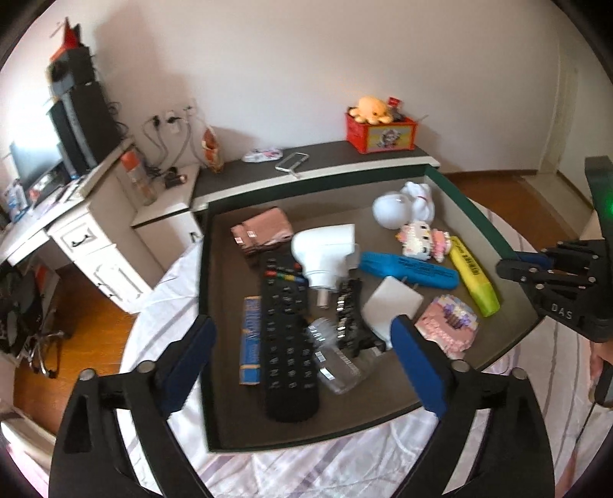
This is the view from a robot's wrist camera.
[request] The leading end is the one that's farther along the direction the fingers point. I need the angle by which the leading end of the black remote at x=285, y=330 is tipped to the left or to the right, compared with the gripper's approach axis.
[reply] 7° to the left
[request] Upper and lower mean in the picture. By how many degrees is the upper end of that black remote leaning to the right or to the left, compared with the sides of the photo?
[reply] 4° to the left
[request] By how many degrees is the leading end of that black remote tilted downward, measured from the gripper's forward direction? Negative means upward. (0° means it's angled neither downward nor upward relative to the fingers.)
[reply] -34
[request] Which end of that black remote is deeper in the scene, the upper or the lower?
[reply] The upper end
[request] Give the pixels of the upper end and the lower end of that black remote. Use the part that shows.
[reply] x=279, y=237 and x=294, y=422
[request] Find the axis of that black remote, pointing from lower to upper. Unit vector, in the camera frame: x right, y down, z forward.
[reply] (-0.12, -0.74, 0.66)
